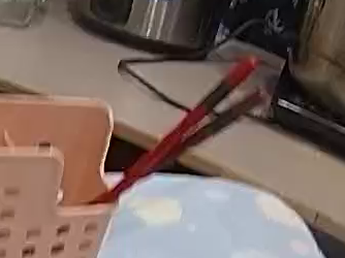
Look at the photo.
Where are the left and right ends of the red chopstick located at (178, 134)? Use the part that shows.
(99, 210) and (256, 59)
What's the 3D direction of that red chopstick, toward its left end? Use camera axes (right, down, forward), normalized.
x=-0.70, y=0.67, z=0.24
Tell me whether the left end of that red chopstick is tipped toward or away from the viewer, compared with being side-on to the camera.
away from the viewer
